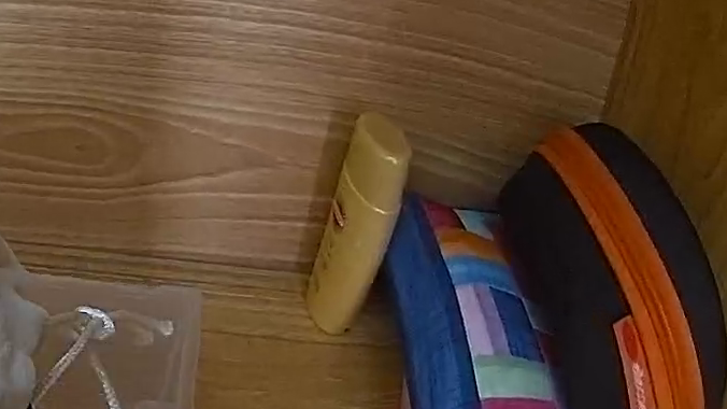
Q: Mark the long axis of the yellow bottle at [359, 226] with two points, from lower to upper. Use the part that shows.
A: [320, 331] and [390, 117]
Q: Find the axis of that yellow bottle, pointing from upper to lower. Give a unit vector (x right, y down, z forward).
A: x=-0.29, y=0.81, z=0.51
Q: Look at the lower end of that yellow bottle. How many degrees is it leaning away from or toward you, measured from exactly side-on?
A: 33 degrees away from me
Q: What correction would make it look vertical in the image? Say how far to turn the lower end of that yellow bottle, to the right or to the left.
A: turn it 18 degrees to the right
